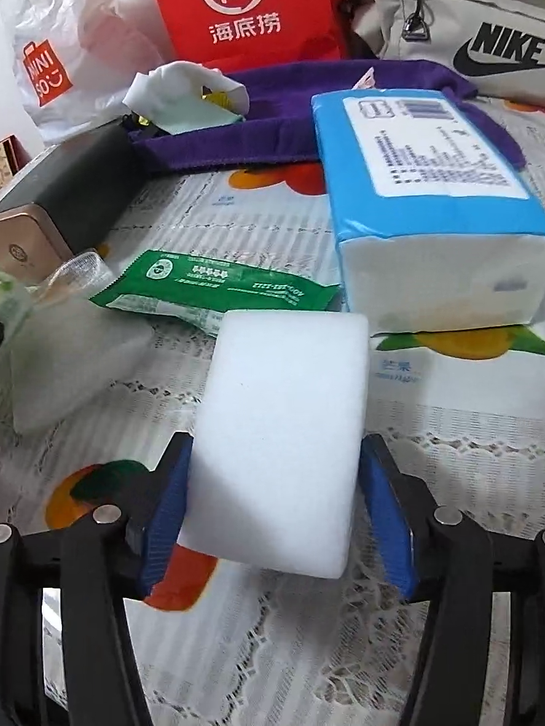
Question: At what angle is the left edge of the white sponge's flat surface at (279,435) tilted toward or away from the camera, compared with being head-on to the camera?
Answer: 10° away from the camera

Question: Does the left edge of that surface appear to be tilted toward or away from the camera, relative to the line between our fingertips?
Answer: away from the camera

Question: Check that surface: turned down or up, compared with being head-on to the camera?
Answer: up

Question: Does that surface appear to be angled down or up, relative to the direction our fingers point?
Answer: up

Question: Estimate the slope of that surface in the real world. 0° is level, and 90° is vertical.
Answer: 13°

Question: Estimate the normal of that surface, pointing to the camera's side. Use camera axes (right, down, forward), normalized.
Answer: [-0.18, -0.34, -0.92]

